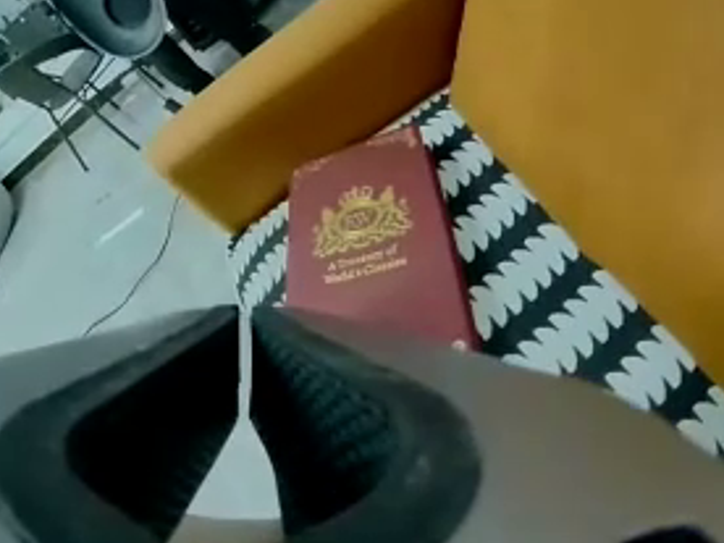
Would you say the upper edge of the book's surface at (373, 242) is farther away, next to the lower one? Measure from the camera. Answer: yep
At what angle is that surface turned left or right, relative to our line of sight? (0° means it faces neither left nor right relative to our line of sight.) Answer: 23 degrees left
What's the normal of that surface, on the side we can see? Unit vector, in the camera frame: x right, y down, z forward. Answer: x=-0.38, y=-0.34, z=-0.86
